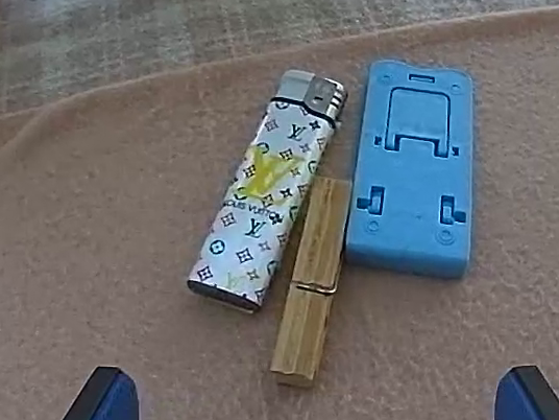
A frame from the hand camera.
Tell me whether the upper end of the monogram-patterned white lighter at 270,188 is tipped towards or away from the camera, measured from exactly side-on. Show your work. Ends: upper 318,73; lower 223,304
Axis, lower to upper (right, down, forward): [0.33, -0.83, 0.45]
Result: Away from the camera.
